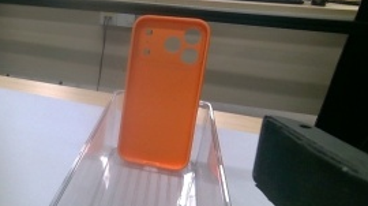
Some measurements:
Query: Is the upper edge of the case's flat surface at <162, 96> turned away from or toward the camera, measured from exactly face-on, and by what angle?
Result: toward by 3°
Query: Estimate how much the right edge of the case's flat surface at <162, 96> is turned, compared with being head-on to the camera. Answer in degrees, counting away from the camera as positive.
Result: 0
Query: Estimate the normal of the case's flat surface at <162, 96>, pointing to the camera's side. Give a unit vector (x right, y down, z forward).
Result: (0.07, 0.08, -0.99)
